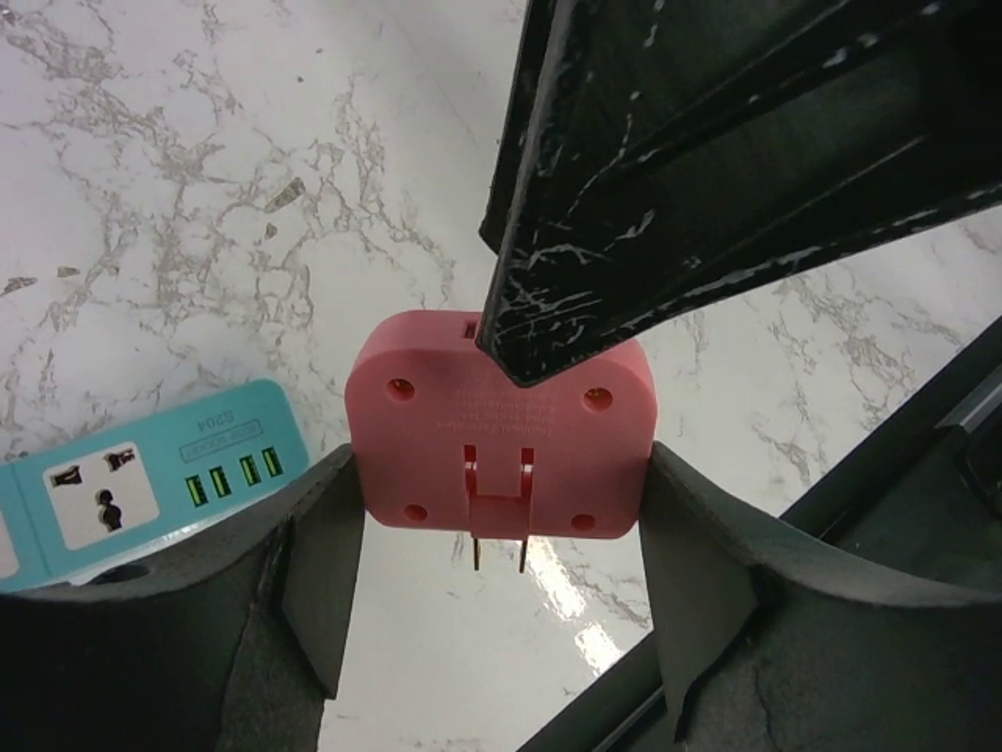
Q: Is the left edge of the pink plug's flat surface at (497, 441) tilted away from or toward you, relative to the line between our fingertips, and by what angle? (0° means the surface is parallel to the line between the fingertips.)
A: 4° away
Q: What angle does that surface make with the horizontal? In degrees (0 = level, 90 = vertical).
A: 49°
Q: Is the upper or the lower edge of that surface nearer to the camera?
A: upper
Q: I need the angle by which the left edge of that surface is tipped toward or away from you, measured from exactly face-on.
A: 7° away
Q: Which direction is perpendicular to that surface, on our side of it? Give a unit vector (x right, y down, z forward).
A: (-0.09, 0.52, -0.85)
